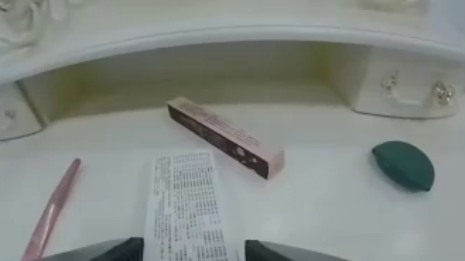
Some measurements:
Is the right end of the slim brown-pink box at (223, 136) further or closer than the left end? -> Closer.
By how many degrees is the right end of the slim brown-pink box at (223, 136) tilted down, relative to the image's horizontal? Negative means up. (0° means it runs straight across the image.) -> 32
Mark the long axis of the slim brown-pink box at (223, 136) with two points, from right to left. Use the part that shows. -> (280, 171) and (168, 101)
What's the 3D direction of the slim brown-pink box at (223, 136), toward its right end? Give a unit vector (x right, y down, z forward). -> (0.72, 0.42, -0.55)
